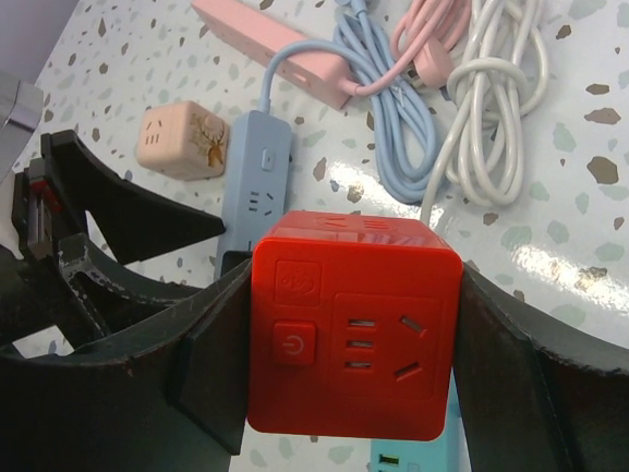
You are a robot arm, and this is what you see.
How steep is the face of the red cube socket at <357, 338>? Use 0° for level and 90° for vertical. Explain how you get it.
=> Normal (right, down, forward): x=-0.09, y=0.11, z=-0.99
Up: x=-0.49, y=-0.19, z=-0.85
Result: 30 degrees.
